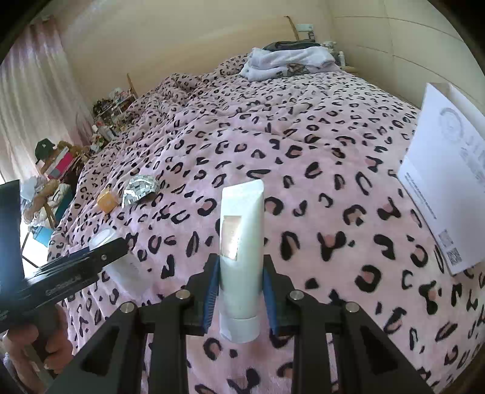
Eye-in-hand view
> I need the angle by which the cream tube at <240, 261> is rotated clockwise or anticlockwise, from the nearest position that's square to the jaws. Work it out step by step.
Ends: upper <242, 179>; lower <238, 343>
Axis, lower to upper (right, down, forward): [0.02, -1.00, 0.08]
Fingers: [-0.02, -0.19, 0.98]
Result: Clockwise by 1°.
